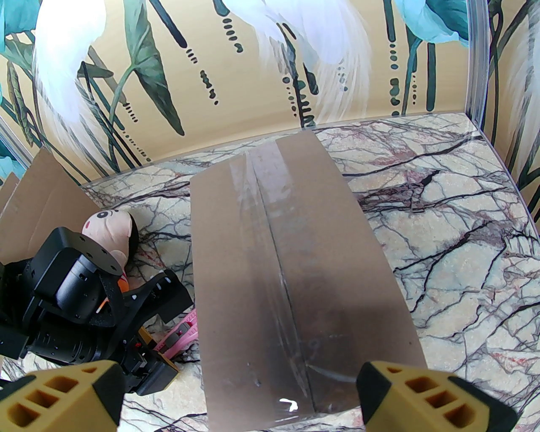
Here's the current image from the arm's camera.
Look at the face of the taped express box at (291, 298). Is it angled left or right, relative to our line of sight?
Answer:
Left.
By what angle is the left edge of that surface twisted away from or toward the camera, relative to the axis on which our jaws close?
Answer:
Away by 18 deg.
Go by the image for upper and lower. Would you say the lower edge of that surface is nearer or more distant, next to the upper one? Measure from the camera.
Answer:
Nearer.
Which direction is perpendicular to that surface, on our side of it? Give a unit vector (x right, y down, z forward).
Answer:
(-0.25, -0.55, -0.80)
